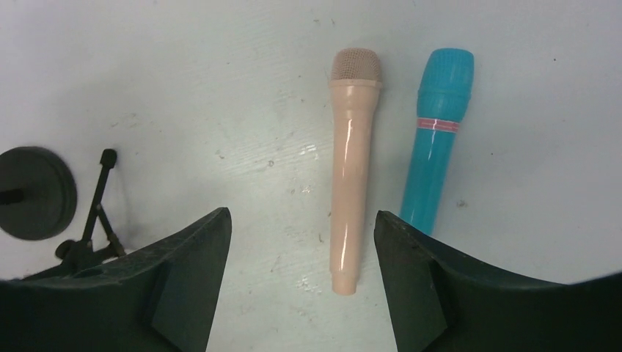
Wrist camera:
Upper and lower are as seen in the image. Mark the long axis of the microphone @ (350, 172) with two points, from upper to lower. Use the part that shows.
(356, 48) and (344, 295)
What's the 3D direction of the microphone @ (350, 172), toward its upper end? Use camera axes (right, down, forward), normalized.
x=0.03, y=-0.98, z=-0.18
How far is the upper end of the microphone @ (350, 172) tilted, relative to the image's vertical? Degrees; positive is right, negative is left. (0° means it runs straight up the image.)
3
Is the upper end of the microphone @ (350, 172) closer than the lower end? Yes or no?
Yes.
